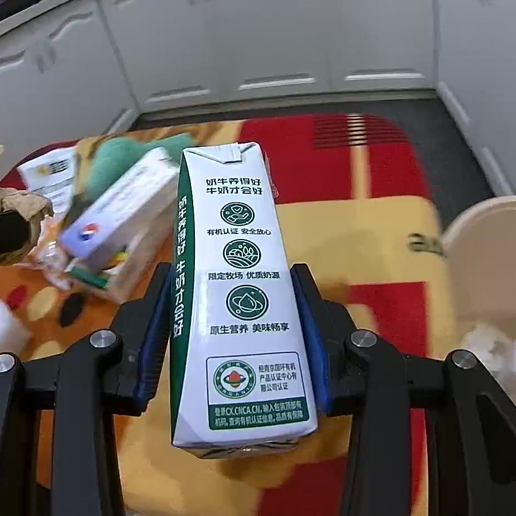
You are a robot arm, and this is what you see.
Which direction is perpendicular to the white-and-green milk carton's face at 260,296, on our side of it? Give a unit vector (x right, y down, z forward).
[0.10, -0.60, -0.79]
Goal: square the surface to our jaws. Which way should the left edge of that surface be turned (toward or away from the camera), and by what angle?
turn it 2° away from the camera
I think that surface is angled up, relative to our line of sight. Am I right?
yes
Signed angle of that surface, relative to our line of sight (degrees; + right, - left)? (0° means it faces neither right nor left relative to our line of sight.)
8
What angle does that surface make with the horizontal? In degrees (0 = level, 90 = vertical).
16°
